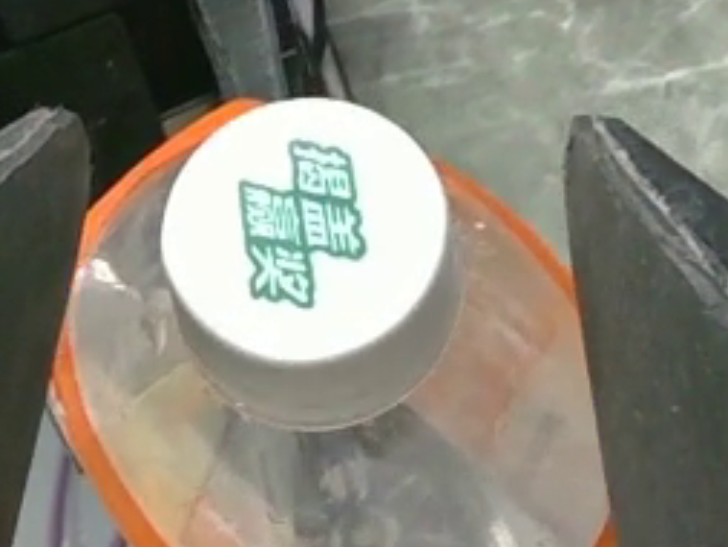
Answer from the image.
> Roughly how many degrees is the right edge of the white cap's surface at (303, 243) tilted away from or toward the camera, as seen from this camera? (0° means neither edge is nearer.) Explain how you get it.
Normal (right, down, forward): [-0.12, -0.26, -0.96]
Result: 10 degrees toward the camera.
